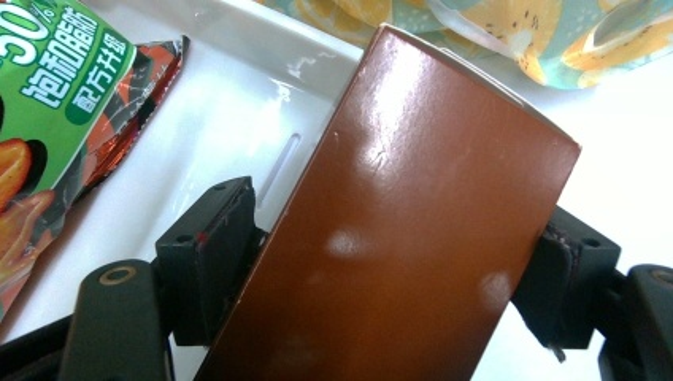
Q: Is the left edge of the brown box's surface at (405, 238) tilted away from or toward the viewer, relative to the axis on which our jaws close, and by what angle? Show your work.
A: Normal (right, down, forward): [0.10, 0.10, -0.99]
Line between the fingertips: [1.00, 0.00, 0.00]
Result: Toward by 6 degrees.
